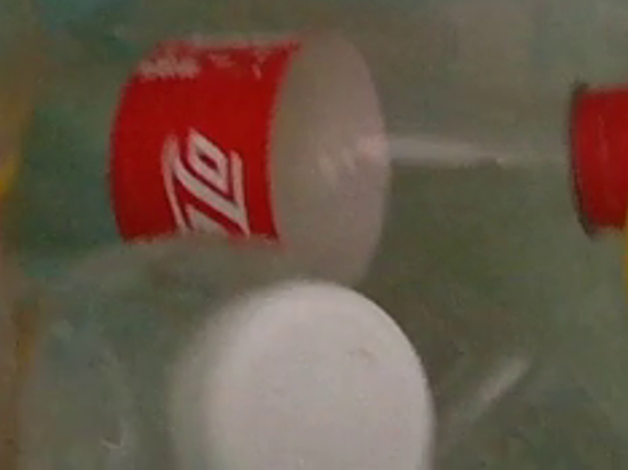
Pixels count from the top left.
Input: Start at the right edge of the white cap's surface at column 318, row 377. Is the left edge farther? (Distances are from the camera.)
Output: nope
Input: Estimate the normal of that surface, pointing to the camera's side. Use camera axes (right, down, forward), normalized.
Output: (0.40, -0.11, -0.91)
